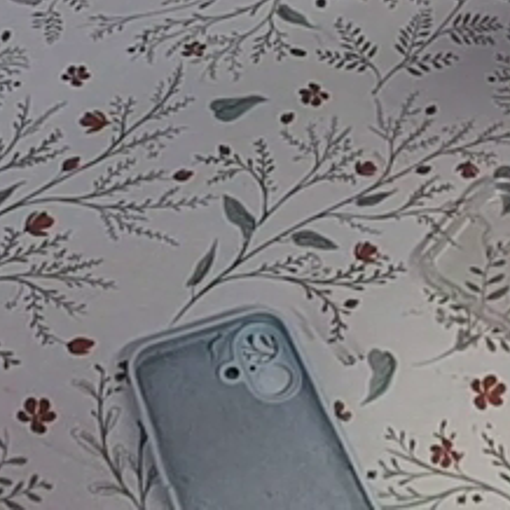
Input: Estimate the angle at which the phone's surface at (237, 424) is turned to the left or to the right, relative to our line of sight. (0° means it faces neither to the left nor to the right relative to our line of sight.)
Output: 2 degrees left
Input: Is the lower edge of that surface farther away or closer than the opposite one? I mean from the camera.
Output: closer
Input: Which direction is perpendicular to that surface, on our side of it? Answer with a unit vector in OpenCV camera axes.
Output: (-0.02, -0.54, -0.84)
